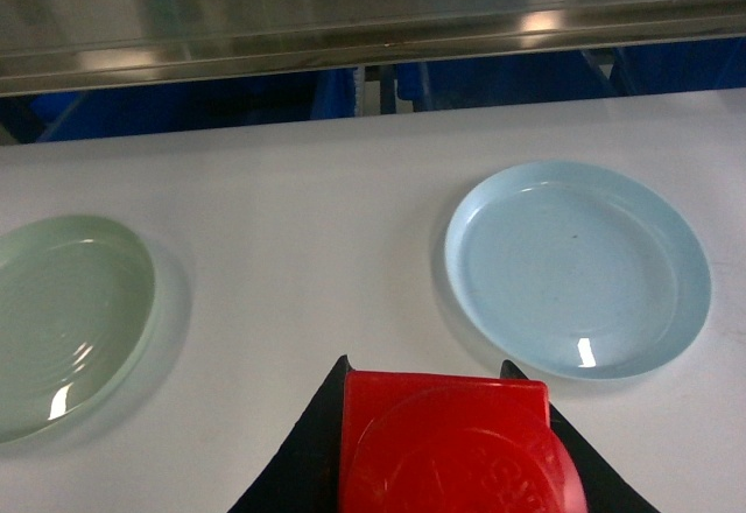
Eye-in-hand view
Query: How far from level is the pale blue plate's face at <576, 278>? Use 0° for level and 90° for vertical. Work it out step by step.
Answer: Normal (right, down, forward): (-0.07, -0.53, -0.85)
Up: (-0.08, -0.57, -0.82)
Result: 3 degrees
